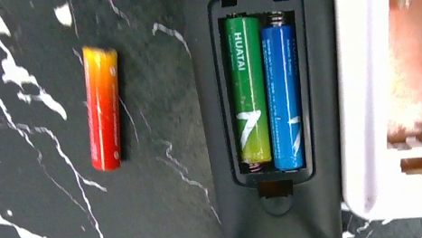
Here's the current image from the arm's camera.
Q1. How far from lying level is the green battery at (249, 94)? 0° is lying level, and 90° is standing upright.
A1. 4°

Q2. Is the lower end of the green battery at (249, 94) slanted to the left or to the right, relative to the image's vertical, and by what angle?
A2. To the right by 5°

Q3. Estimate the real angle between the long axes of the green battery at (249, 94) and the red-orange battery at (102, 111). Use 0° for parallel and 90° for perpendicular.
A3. 13°

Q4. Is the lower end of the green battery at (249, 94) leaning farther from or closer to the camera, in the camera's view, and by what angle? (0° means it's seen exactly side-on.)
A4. Farther from the camera by 3°

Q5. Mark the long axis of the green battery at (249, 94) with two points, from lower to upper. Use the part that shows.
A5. (255, 163) and (242, 16)

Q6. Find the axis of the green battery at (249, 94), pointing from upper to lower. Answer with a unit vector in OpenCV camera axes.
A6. (0.10, 0.99, 0.10)

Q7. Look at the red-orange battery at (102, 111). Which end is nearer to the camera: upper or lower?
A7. The upper end

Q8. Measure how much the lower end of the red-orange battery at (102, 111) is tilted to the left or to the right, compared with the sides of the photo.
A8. To the right by 5°

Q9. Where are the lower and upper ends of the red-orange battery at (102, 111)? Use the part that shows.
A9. (107, 170) and (96, 47)

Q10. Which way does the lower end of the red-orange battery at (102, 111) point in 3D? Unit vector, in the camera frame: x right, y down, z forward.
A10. (-0.08, 0.97, 0.24)

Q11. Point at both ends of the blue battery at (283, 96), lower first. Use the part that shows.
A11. (290, 170) and (275, 13)

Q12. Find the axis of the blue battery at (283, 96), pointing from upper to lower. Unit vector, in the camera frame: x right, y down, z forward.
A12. (0.14, 0.99, 0.08)

